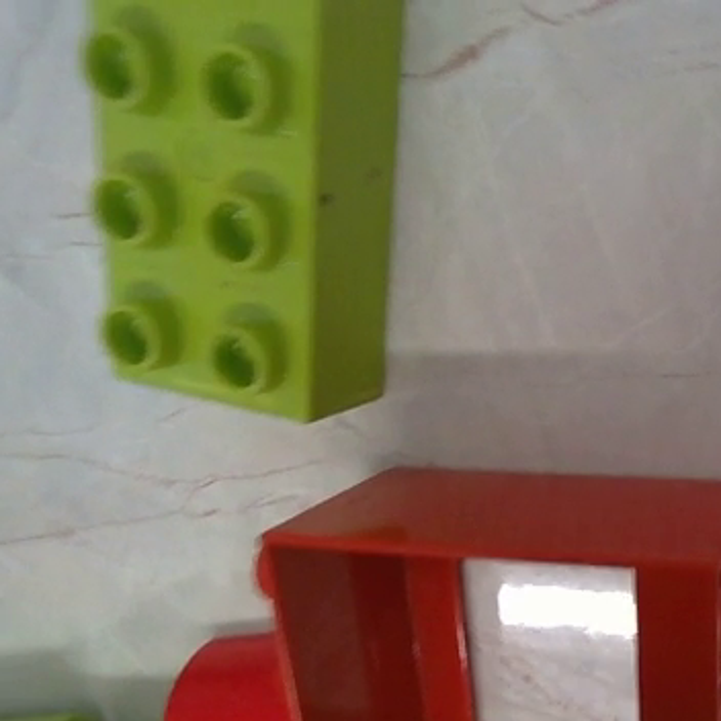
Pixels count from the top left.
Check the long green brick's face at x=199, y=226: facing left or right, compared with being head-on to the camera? left
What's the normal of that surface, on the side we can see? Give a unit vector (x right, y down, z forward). x=-0.53, y=0.16, z=-0.83
